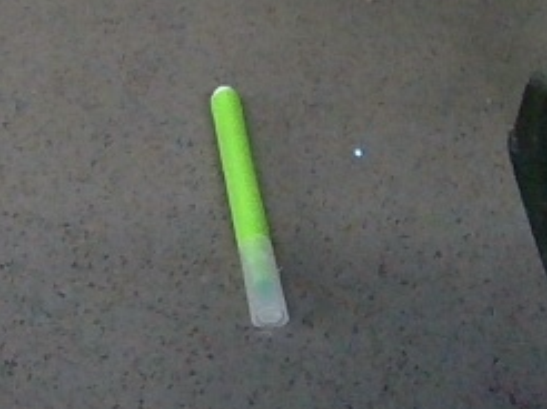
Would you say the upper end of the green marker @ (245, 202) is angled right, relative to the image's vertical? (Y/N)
N
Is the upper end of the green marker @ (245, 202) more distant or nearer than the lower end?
more distant
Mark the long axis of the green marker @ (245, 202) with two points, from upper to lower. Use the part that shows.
(221, 87) and (271, 327)
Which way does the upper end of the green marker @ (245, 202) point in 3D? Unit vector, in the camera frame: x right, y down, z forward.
x=-0.17, y=-0.78, z=0.60
